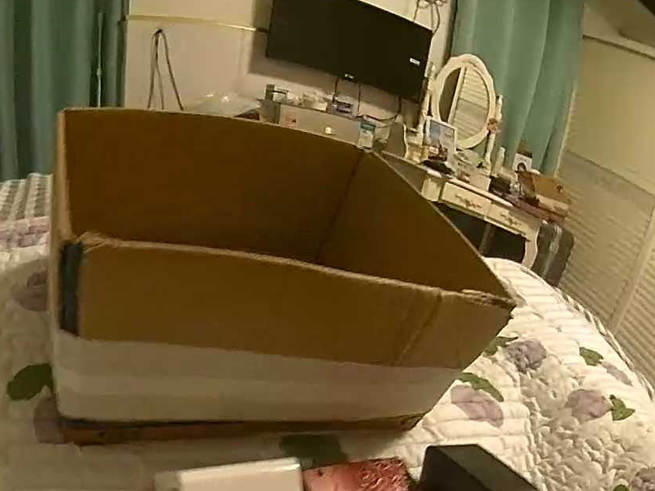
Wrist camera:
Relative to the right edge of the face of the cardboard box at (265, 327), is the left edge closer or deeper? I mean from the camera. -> closer
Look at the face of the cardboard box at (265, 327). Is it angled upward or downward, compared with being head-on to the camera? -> down
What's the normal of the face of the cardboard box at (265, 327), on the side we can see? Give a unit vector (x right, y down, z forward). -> (0.39, 0.51, -0.77)
